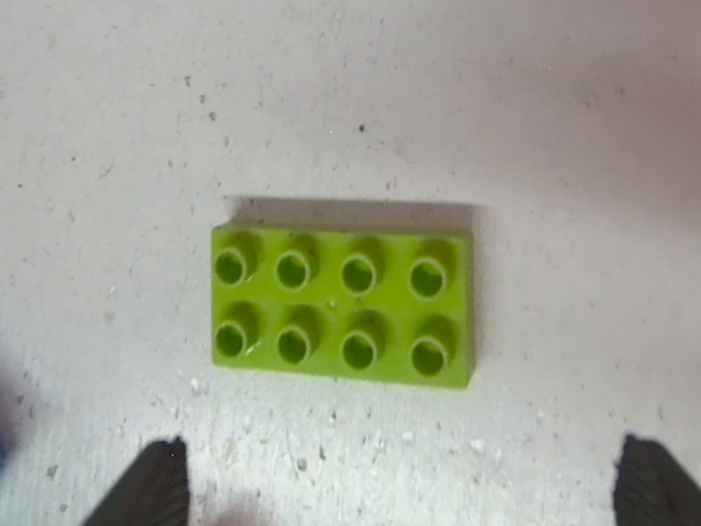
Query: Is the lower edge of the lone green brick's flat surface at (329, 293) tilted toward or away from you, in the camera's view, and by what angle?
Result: 14 degrees away from me
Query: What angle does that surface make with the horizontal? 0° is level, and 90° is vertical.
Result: 1 degree
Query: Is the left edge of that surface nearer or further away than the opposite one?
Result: Further away
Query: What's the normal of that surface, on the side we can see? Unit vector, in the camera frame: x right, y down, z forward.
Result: (-0.33, 0.20, -0.92)
